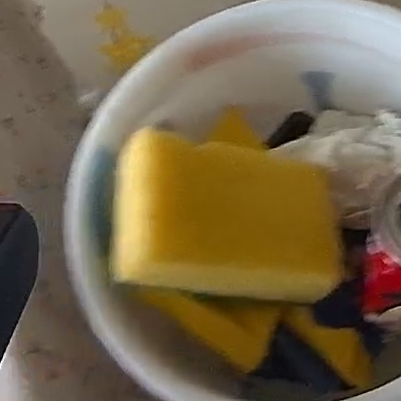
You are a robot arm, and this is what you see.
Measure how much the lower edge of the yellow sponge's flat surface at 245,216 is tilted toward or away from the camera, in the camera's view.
Toward by 26 degrees
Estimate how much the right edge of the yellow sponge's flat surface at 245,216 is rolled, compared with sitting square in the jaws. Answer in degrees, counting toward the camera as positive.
-22
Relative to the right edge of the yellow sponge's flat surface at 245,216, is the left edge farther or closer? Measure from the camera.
Closer
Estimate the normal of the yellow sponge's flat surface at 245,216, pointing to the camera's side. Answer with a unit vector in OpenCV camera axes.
x=0.34, y=-0.43, z=-0.84
